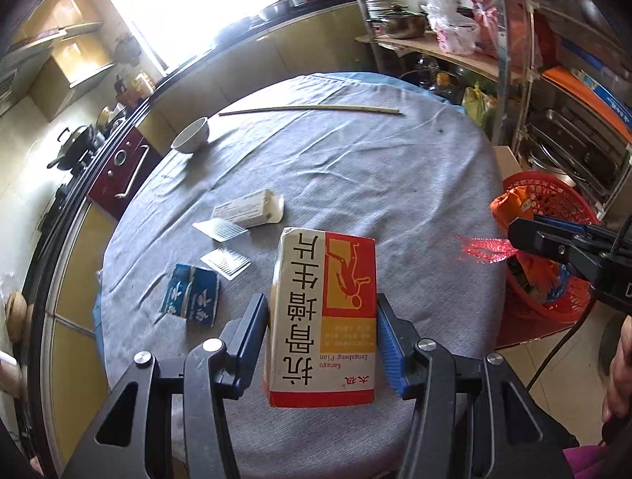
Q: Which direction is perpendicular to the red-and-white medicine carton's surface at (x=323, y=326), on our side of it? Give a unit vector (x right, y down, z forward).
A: [0.24, -0.36, -0.90]
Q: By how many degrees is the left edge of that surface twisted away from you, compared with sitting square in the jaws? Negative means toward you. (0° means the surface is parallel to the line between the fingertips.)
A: -13
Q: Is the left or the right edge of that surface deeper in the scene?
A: right
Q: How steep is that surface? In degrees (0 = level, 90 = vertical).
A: 35°
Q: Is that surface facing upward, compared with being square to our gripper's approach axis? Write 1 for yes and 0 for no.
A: 1
